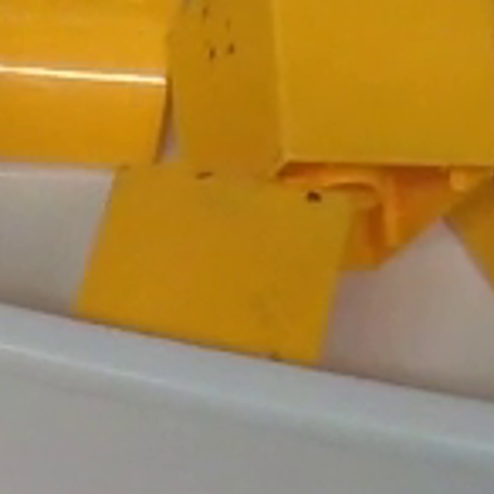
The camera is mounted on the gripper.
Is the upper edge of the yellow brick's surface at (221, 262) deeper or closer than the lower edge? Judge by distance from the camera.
deeper
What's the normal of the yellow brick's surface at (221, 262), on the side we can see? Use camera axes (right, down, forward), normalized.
(0.12, -0.64, -0.76)
